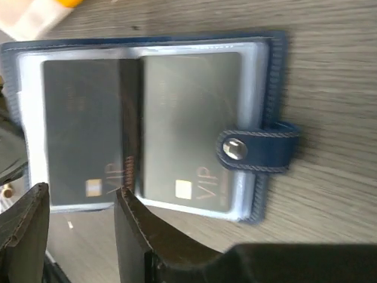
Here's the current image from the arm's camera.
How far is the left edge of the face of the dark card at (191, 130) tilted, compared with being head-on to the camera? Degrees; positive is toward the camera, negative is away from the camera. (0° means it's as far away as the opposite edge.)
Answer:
-17
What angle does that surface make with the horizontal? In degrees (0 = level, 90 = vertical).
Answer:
27 degrees.
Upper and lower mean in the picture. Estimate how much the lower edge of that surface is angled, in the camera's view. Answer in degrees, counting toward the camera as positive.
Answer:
-12
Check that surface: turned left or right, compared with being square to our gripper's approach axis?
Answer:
Left.
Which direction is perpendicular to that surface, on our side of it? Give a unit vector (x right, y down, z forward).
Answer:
x=-0.30, y=0.23, z=-0.93
